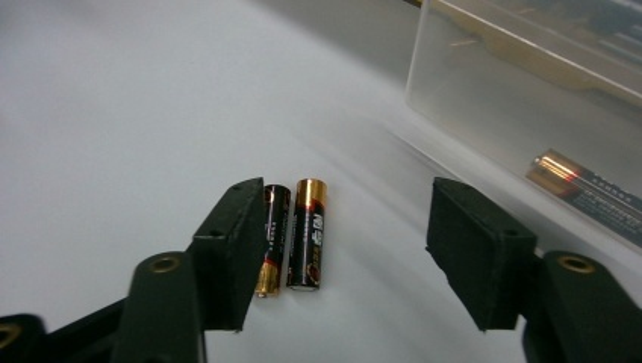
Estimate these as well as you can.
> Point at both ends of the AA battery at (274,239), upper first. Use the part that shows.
(278,185) and (270,297)
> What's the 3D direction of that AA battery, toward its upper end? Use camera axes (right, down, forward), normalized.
x=0.02, y=-0.92, z=0.39
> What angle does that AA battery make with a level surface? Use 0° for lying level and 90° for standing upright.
3 degrees
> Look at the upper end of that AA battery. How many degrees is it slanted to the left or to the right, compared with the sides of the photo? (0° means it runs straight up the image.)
4 degrees to the right
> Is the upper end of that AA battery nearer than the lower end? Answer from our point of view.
no
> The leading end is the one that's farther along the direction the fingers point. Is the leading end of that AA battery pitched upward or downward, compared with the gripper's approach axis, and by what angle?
50 degrees upward
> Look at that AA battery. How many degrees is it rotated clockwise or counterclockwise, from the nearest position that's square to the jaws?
1 degree clockwise
